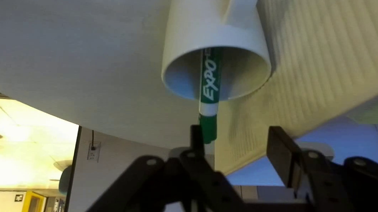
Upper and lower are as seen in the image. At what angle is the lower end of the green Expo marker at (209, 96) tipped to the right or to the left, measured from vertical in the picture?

to the left by 2°

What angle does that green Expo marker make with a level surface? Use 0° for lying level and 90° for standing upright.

46°

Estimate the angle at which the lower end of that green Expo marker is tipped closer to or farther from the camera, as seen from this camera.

farther from the camera by 18°

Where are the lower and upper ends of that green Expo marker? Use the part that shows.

(207, 143) and (211, 47)

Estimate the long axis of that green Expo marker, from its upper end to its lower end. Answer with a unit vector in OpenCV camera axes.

x=-0.01, y=0.94, z=0.33

